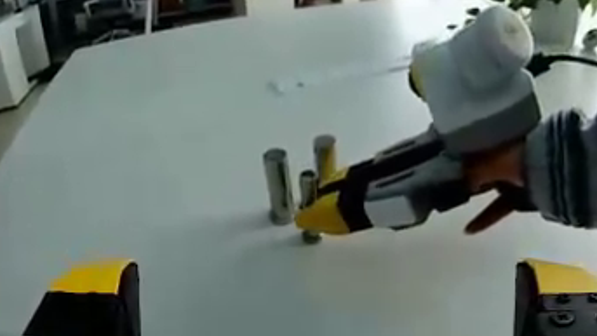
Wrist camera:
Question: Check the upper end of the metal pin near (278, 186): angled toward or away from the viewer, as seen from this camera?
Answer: Toward the viewer

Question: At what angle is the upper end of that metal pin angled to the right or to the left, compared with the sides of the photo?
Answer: 7° to the left

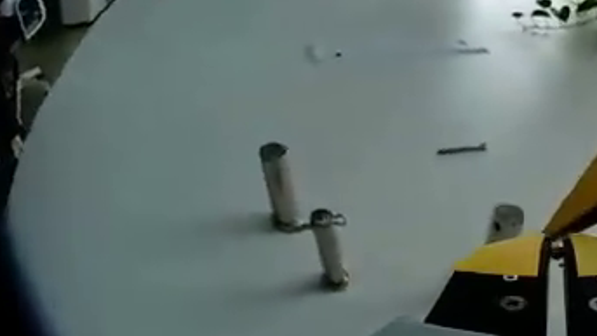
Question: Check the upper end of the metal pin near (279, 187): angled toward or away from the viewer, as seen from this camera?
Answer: Toward the viewer

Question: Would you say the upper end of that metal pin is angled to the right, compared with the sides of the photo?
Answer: No

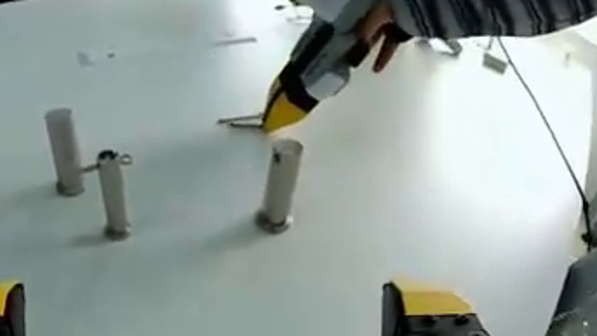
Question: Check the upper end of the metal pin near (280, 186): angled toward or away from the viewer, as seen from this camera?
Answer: Toward the viewer

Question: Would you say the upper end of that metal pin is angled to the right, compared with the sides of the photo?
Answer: Yes

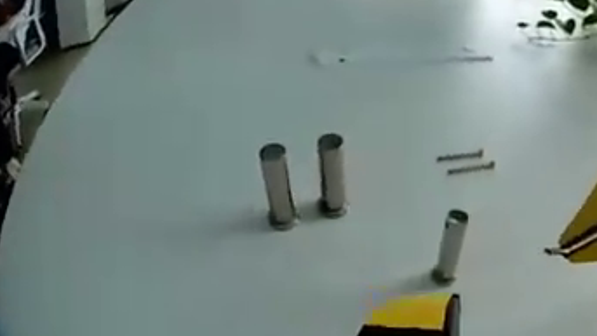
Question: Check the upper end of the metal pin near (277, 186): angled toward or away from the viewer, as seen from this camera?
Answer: Toward the viewer

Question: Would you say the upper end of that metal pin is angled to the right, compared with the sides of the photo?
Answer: No

